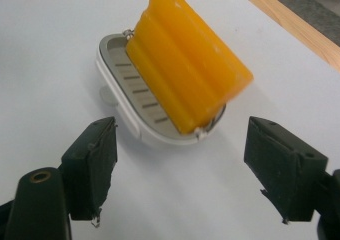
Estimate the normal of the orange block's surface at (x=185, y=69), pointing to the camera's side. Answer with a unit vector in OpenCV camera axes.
[-0.50, 0.14, -0.85]
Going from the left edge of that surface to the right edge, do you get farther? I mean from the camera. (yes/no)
No
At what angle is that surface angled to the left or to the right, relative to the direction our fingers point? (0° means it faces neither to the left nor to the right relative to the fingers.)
Left by 33°
